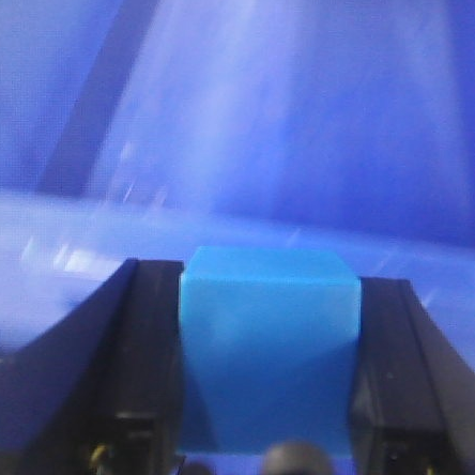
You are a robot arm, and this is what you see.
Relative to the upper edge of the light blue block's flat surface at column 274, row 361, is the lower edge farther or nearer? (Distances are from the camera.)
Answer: farther
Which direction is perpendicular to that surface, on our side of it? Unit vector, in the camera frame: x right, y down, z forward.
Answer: [-0.01, 0.30, -0.96]
